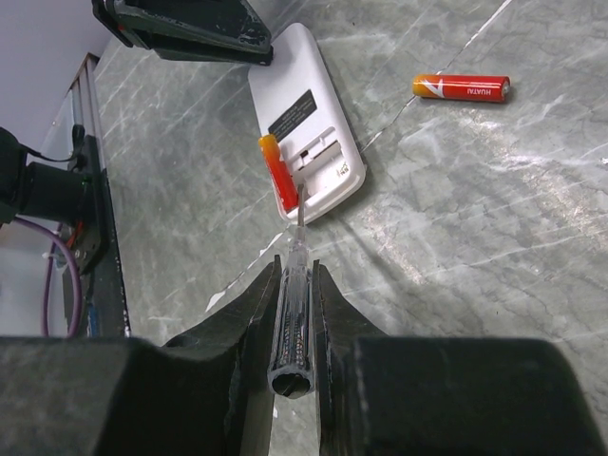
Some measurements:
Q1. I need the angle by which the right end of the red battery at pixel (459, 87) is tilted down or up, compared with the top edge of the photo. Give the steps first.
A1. Ends: right (509, 89); left (412, 85)
Result: 3° down

